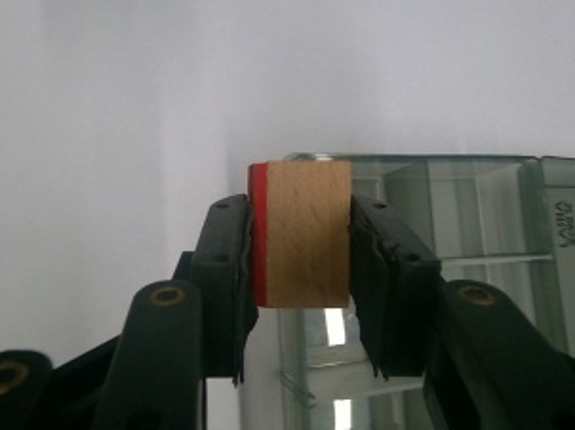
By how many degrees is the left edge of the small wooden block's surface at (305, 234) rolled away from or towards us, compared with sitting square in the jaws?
2° towards
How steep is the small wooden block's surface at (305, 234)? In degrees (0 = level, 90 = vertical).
13°
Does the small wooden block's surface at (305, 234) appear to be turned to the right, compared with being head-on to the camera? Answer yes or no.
yes
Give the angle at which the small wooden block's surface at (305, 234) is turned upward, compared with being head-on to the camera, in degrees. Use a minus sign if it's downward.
-4
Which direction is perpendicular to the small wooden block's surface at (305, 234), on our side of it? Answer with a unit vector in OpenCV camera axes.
x=0.11, y=0.02, z=-0.99
